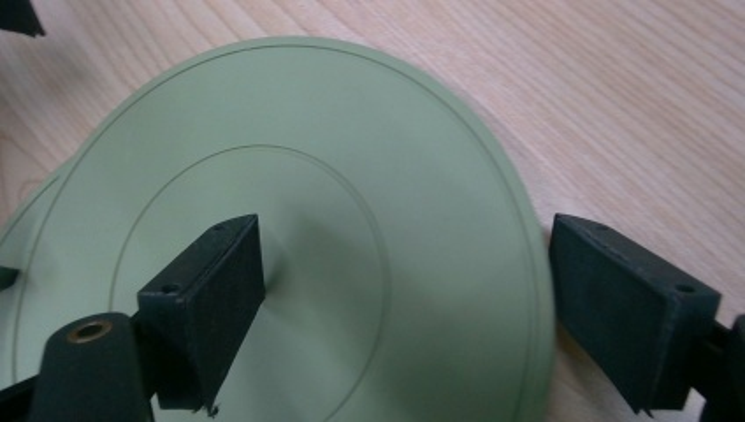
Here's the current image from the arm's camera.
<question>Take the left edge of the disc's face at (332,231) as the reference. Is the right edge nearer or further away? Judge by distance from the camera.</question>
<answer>Nearer.</answer>
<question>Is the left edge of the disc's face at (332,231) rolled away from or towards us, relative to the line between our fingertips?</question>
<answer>Away from us.</answer>
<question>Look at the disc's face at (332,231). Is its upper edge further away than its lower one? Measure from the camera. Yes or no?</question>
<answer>Yes.</answer>
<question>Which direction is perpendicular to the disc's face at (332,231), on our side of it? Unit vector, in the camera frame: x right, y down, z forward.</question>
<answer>(-0.17, -0.21, -0.96)</answer>
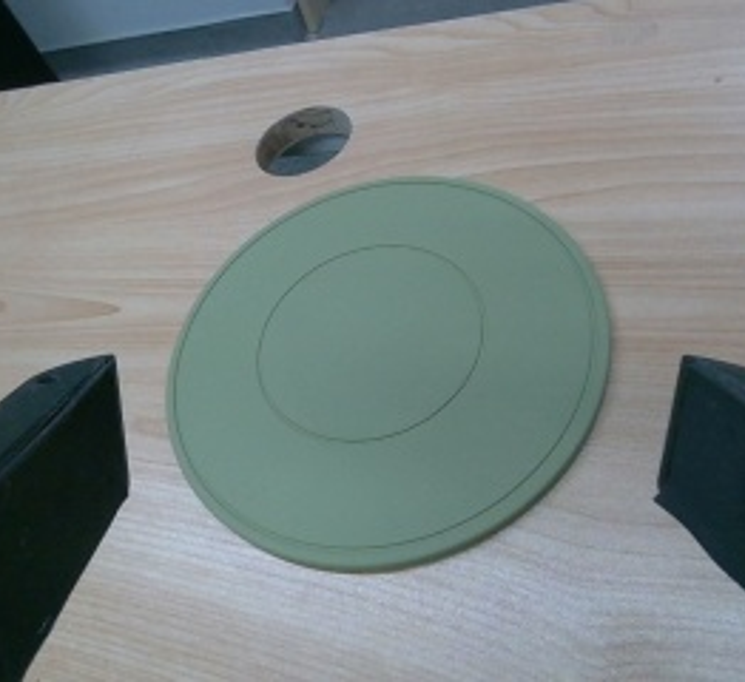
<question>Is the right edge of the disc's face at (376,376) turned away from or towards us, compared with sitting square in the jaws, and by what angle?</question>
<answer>Towards us by 18 deg.</answer>
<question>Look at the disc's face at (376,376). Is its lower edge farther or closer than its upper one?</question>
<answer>Closer.</answer>
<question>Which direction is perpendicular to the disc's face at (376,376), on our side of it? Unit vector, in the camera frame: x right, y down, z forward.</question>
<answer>(-0.26, -0.52, -0.81)</answer>
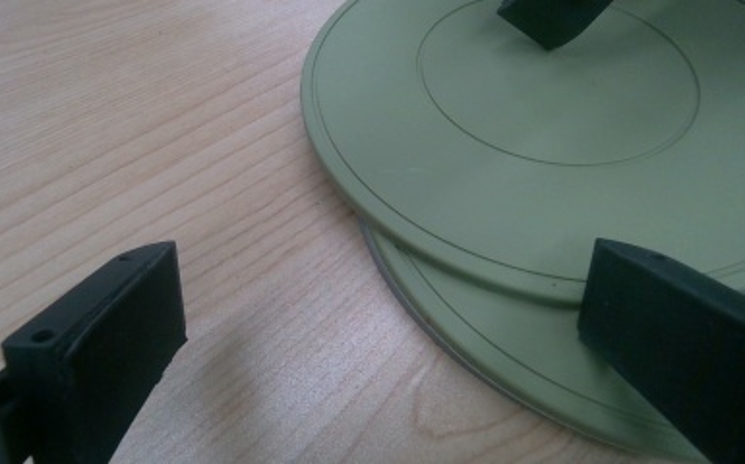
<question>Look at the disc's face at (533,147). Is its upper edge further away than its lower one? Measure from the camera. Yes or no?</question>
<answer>Yes.</answer>
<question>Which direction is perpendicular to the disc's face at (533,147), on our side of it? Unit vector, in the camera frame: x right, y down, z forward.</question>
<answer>(0.02, -0.51, -0.86)</answer>
